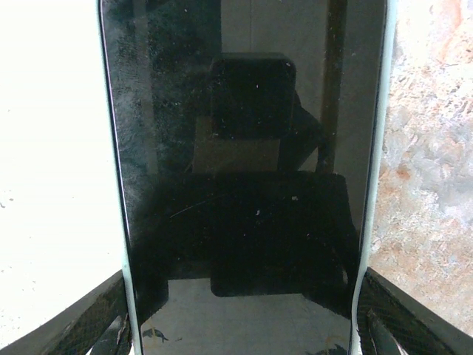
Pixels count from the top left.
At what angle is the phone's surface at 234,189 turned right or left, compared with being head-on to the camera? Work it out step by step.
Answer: Normal (right, down, forward): x=0.02, y=0.22, z=-0.97
Result: right by 1 degree
